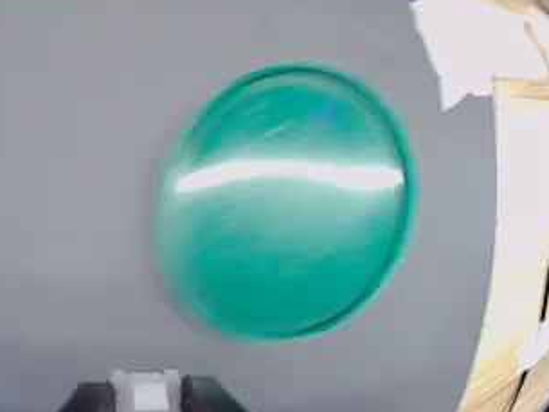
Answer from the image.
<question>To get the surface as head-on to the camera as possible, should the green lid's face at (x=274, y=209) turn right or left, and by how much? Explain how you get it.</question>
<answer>Normal (right, down, forward): x=0.21, y=-0.02, z=-0.98
Result: turn it 12° left</answer>
